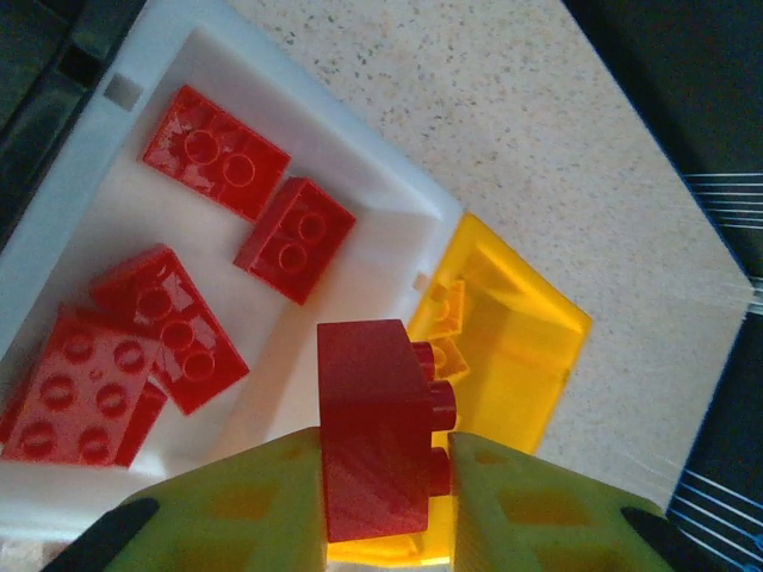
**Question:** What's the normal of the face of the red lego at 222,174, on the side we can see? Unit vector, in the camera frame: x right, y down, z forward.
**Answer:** (0.43, 0.31, -0.85)

